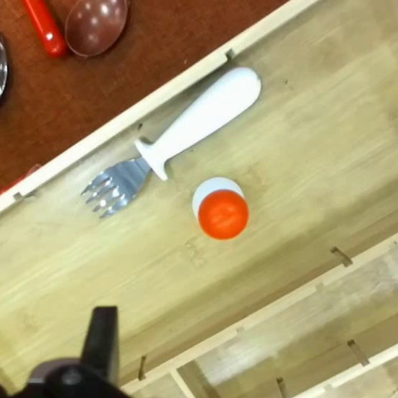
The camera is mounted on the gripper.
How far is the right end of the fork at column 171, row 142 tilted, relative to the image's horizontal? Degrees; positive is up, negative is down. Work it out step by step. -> Ends: right column 256, row 73; left column 90, row 208
Result: 39
